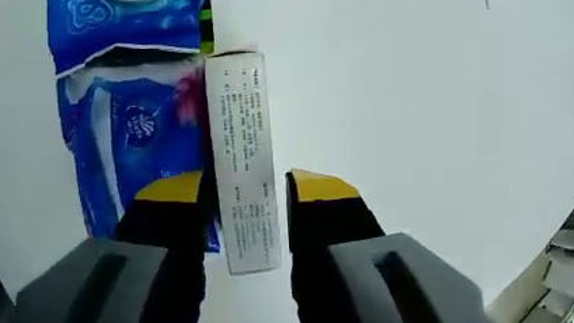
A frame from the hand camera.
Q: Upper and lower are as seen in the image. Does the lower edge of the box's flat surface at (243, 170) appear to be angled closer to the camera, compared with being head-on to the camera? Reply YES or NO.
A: NO
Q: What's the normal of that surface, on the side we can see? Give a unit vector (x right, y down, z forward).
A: [0.26, 0.28, -0.92]
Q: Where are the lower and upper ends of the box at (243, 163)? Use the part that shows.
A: (256, 272) and (232, 53)
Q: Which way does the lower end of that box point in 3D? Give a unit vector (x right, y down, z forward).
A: [0.08, 0.95, 0.31]
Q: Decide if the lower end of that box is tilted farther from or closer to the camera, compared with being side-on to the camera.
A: farther
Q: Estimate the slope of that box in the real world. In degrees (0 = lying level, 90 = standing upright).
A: 2°
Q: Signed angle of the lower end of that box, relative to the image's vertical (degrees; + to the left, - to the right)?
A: -6
